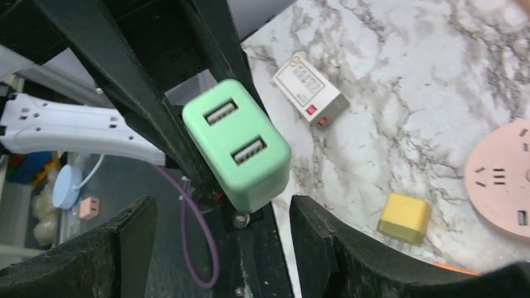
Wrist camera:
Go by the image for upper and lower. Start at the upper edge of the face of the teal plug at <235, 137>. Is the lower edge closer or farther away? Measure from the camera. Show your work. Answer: Normal (right, down, forward): [0.01, -0.36, -0.93]
Result: Closer.
